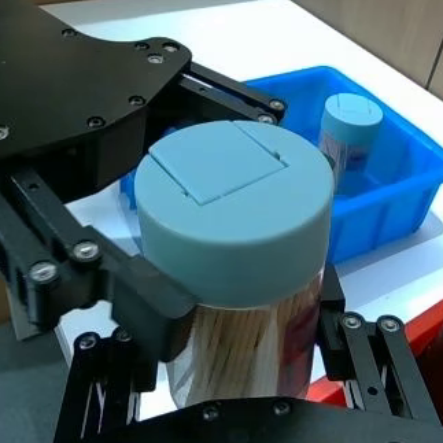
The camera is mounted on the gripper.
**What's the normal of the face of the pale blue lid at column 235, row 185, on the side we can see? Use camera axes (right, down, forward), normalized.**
x=0.00, y=-0.71, z=-0.70

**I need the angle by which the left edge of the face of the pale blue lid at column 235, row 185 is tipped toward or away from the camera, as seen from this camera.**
toward by 1 degree

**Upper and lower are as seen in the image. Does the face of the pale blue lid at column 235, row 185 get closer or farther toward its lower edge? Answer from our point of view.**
closer

